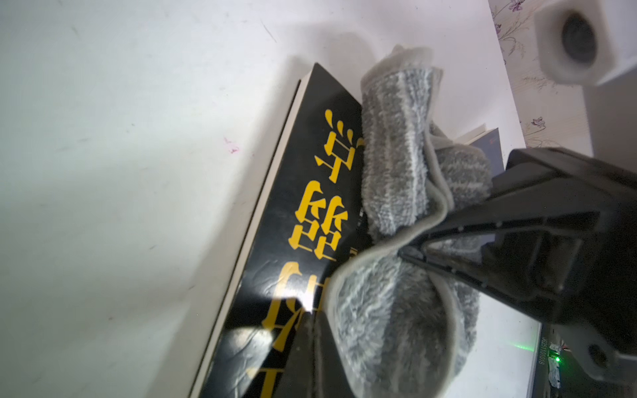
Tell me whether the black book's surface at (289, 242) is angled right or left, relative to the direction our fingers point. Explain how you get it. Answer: Normal (right, down, forward): [0.56, -0.07, -0.83]
Fingers: [-0.01, -0.46, 0.89]
Result: right
